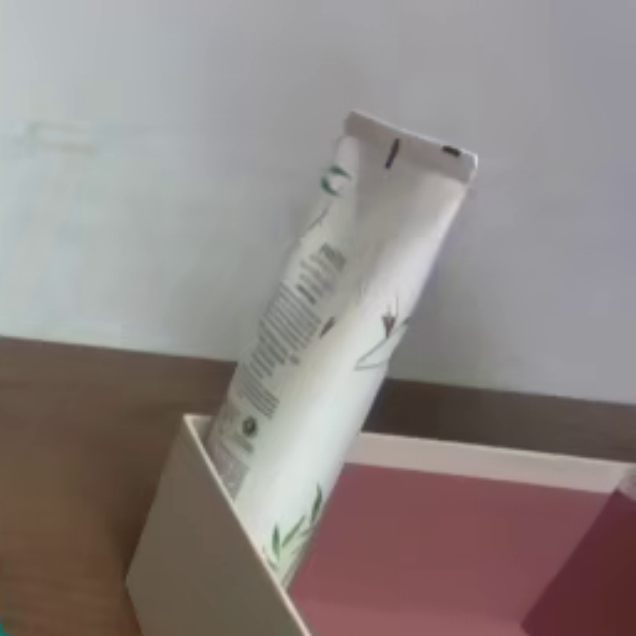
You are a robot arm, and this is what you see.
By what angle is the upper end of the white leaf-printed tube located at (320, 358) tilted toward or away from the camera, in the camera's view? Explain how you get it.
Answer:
Ends: upper (420, 123); lower (232, 562)
Axis, lower to upper (right, down, forward): (0.31, -0.93, -0.20)
Result: 14 degrees toward
